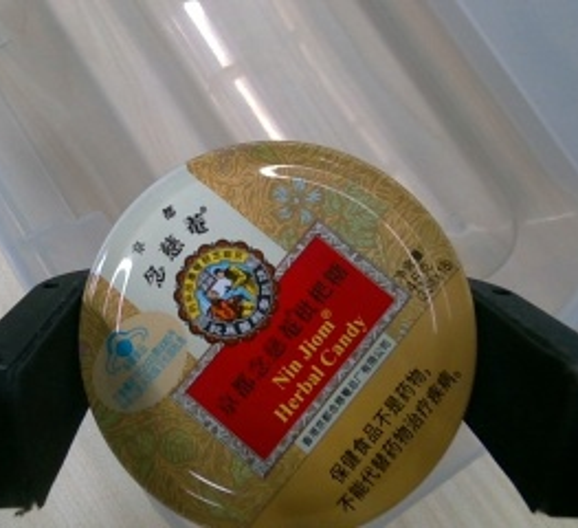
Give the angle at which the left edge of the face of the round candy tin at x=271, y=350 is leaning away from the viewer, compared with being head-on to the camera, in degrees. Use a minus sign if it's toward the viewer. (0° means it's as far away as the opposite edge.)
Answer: -5
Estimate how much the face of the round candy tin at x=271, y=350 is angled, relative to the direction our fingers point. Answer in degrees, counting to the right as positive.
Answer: -2
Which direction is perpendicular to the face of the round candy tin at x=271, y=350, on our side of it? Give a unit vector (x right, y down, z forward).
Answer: (0.12, -0.10, -0.99)
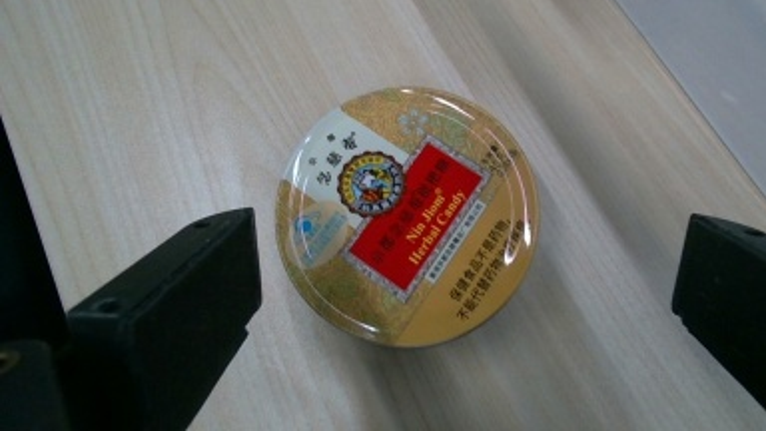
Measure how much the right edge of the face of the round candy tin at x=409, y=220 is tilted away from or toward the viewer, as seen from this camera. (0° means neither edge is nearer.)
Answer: 3 degrees toward
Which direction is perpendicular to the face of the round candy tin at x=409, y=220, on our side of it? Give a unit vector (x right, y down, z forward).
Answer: (-0.11, -0.19, -0.97)
